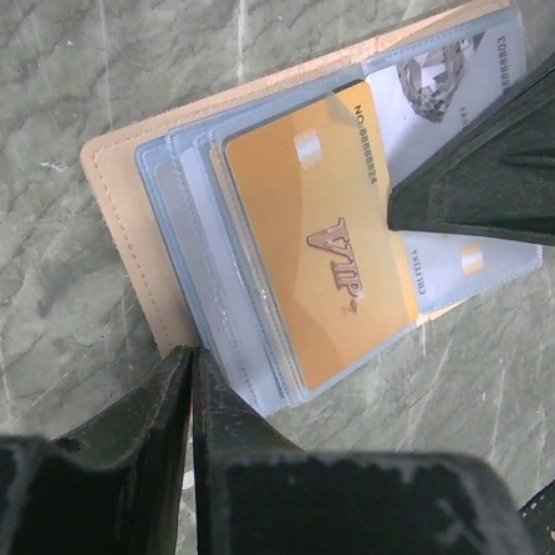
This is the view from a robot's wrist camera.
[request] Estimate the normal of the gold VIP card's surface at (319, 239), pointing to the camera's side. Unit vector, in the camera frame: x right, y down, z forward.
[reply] [0.51, 0.17, -0.85]
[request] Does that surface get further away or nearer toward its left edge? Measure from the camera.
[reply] Nearer.
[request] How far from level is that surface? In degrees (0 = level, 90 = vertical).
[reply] 1 deg.
